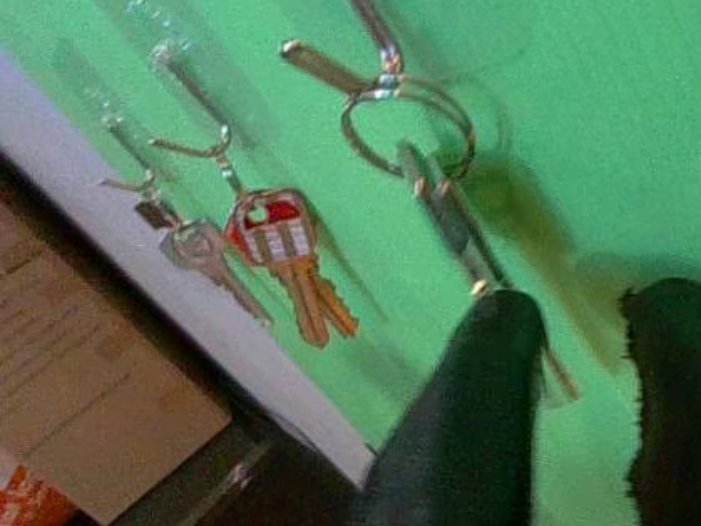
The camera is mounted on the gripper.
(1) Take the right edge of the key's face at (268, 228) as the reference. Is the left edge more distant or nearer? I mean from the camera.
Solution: more distant
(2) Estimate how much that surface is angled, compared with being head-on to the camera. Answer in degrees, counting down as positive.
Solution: 15
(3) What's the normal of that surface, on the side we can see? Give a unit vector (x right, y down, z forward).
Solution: (-0.14, 0.29, -0.95)
